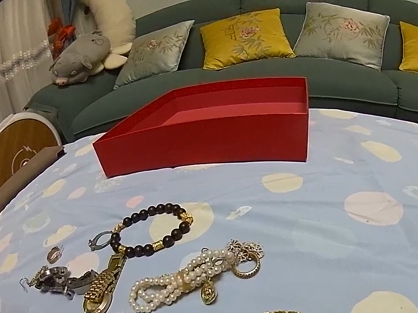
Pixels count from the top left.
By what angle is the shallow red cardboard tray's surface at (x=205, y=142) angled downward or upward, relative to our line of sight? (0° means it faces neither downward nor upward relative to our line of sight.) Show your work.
Normal (right, down, forward): [-0.27, 0.49, -0.83]
Result: downward by 27°
